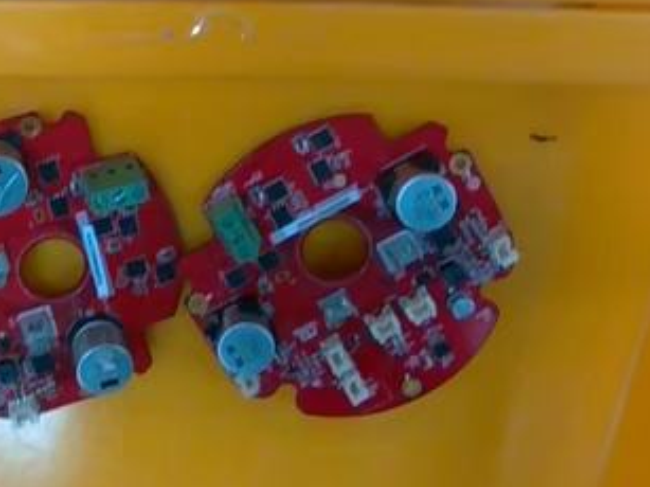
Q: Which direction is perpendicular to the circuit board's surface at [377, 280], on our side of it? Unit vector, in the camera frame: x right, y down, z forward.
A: [0.15, 0.34, -0.93]
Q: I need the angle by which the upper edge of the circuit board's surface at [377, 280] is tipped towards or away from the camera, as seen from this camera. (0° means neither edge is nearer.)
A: 23 deg towards
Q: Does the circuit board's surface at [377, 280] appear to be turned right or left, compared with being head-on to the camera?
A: right
